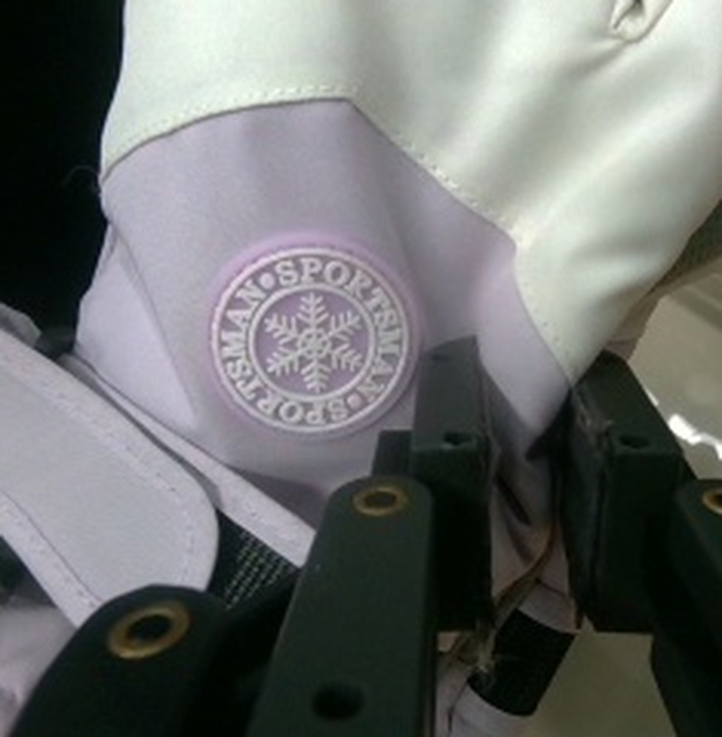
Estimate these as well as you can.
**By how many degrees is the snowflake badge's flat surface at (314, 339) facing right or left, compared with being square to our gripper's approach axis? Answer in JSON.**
{"direction": "right", "degrees": 5}

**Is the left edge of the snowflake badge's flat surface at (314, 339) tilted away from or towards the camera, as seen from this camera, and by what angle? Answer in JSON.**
{"direction": "away", "degrees": 6}

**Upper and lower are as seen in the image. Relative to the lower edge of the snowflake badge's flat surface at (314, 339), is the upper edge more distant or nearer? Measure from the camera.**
nearer

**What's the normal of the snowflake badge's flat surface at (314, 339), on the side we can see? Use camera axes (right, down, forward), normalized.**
[-0.04, 0.31, -0.95]

